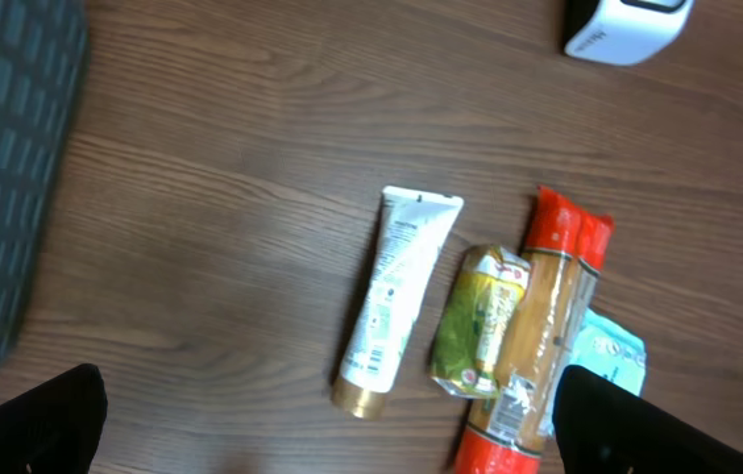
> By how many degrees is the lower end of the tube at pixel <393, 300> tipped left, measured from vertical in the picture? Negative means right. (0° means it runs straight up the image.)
17
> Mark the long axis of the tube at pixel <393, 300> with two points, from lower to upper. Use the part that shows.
<357, 416> and <428, 188>
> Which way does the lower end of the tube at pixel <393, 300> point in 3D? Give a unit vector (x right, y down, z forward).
x=-0.30, y=0.94, z=-0.17
